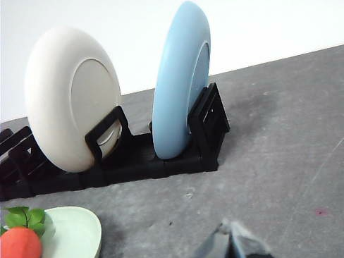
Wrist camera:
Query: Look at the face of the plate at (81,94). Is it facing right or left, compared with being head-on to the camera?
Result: right
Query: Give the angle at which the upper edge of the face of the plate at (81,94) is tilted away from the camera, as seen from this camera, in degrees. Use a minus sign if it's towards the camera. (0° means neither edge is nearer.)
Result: -2
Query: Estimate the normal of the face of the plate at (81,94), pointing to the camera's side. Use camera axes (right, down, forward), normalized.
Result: x=0.95, y=0.07, z=-0.32
